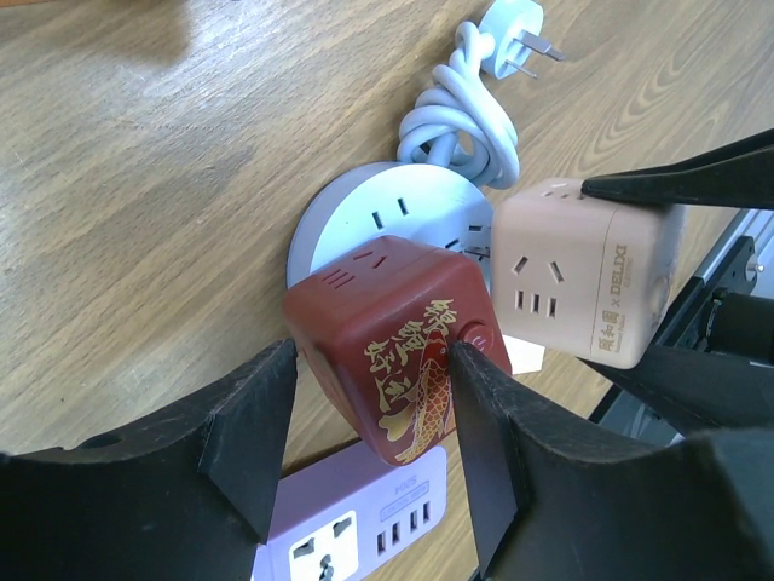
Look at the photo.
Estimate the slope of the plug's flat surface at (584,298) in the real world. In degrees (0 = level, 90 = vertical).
75 deg
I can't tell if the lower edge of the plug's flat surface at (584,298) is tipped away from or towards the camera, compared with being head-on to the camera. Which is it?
Away from the camera
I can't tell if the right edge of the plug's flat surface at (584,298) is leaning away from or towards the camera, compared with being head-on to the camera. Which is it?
Towards the camera
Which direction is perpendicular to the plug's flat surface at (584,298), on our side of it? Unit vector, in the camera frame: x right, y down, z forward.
[-0.63, 0.35, -0.69]
